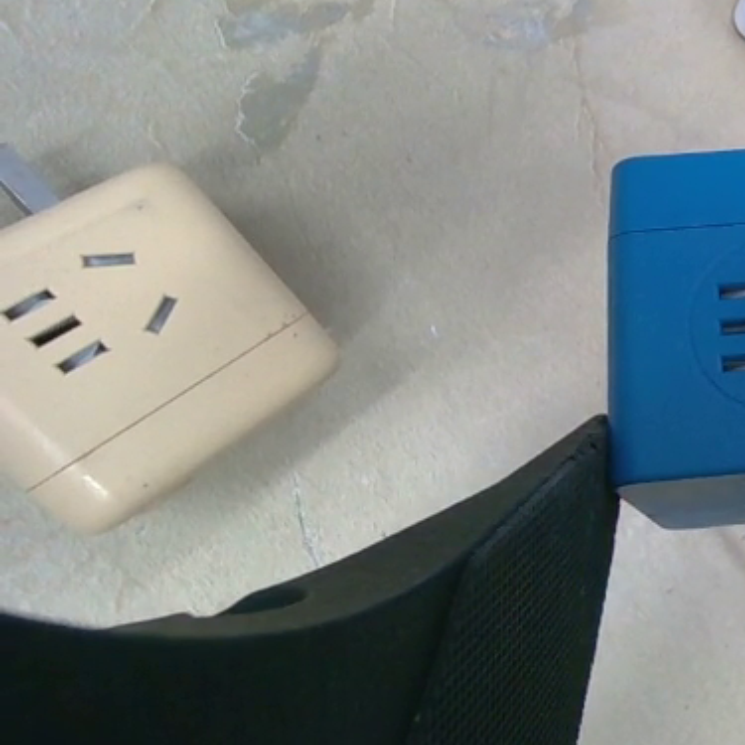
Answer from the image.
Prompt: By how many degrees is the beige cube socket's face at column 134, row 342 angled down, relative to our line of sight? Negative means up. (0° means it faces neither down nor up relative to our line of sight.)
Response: -4

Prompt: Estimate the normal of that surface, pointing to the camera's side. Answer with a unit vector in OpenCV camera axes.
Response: x=0.17, y=-0.03, z=-0.98

